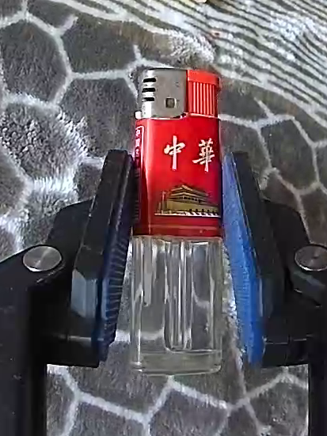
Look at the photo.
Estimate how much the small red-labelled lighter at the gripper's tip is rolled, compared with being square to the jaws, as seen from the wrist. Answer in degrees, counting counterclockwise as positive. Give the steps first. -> Ends: upper x=174, y=69; lower x=176, y=373
Axis, lower to upper (right, down, forward): [0.00, -1.00, 0.00]
Fingers: [0.01, -0.59, 0.81]
Result: 1
